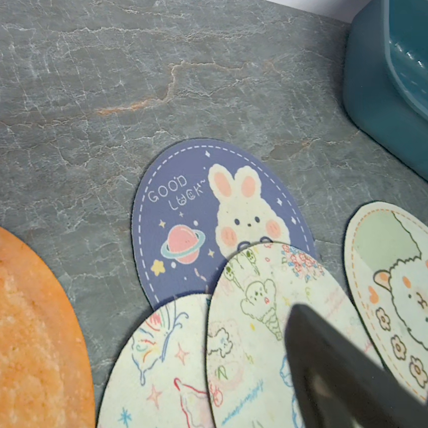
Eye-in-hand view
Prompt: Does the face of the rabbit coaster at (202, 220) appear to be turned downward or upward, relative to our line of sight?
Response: Up.

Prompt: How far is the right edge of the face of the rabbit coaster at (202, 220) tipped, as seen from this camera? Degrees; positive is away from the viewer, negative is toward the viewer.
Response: 35

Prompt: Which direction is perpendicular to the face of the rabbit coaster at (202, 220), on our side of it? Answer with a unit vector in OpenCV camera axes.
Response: x=0.58, y=-0.25, z=-0.77

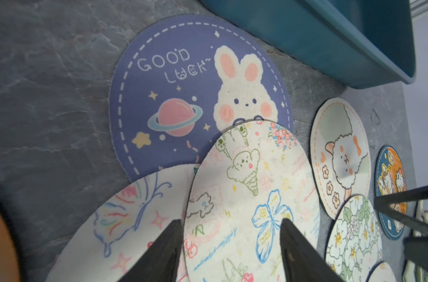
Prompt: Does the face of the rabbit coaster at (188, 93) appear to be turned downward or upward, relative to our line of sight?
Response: Up.

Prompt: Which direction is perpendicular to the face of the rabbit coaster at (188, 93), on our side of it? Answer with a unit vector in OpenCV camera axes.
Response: x=0.42, y=-0.08, z=-0.91

